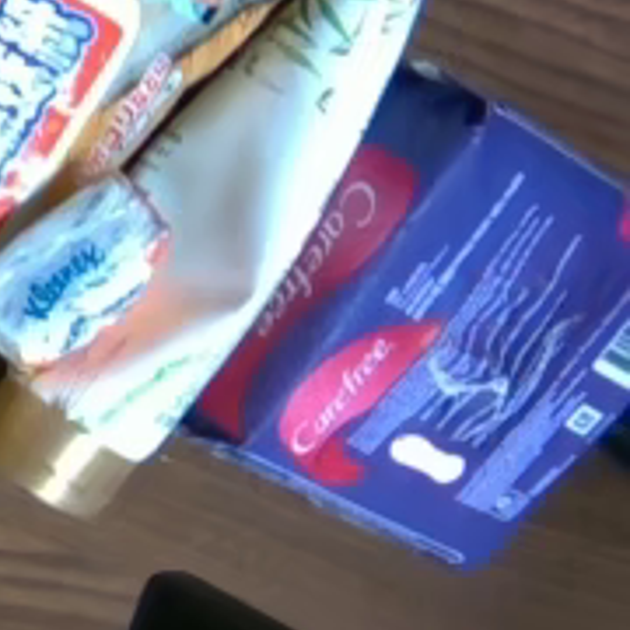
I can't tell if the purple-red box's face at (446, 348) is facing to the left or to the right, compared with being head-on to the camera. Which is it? Right
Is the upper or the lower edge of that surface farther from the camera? Lower
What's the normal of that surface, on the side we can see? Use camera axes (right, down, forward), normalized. (0.58, 0.29, -0.76)
